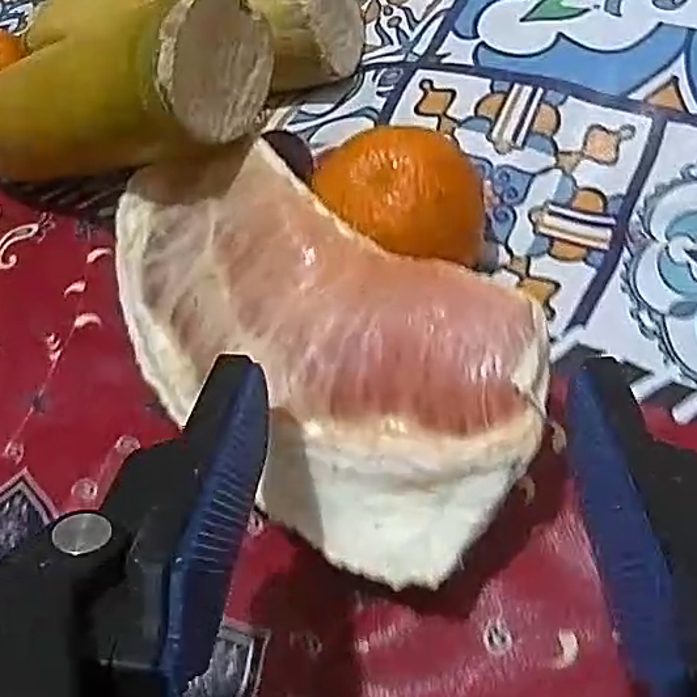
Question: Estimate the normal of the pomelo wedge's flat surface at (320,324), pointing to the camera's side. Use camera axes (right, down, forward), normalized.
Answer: (-0.51, -0.36, -0.79)

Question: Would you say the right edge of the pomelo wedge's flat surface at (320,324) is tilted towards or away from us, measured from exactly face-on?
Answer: Towards

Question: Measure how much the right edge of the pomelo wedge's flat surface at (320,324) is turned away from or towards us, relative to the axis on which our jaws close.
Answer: 27 degrees towards

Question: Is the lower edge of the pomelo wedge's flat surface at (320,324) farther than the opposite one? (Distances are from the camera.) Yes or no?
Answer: No

